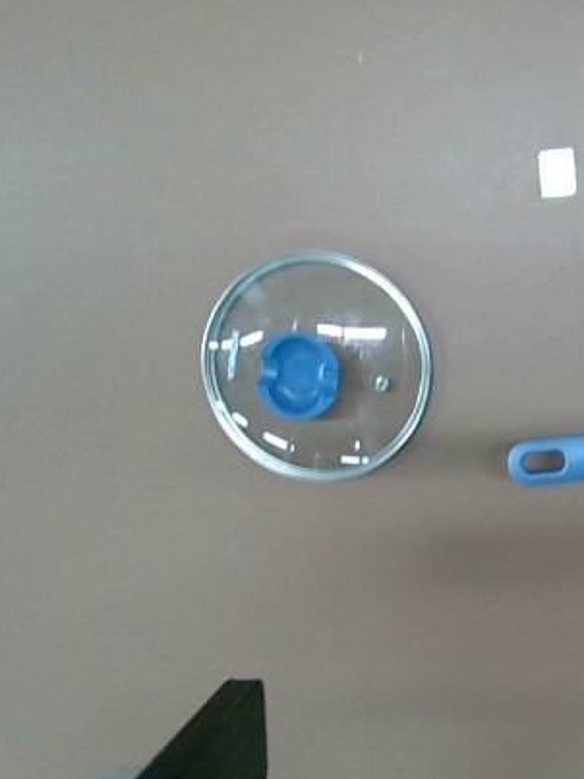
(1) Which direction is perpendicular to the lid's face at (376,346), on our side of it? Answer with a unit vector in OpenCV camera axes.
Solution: x=-0.32, y=0.13, z=-0.94
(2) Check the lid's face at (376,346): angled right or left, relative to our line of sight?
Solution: left
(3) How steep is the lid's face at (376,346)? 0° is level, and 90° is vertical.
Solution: 0 degrees
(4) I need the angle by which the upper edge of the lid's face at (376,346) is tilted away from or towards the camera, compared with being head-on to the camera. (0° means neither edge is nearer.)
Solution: 4 degrees towards
